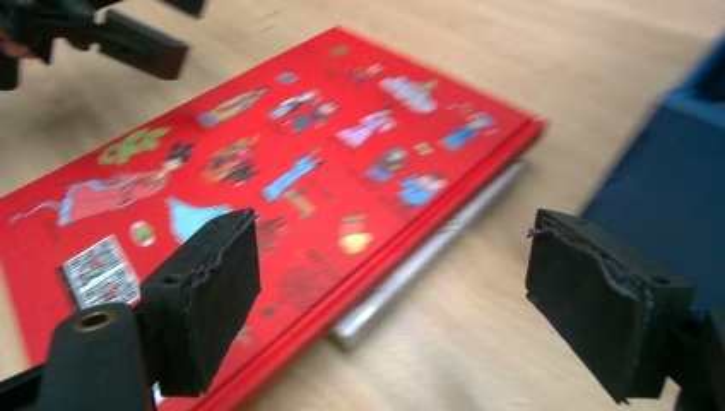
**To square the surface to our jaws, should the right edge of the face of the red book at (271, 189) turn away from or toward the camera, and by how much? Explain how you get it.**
Normal (right, down, forward): [-0.08, -0.61, -0.79]
Line between the fingertips: [1.00, 0.01, 0.01]
Result: turn it away from the camera by 5°

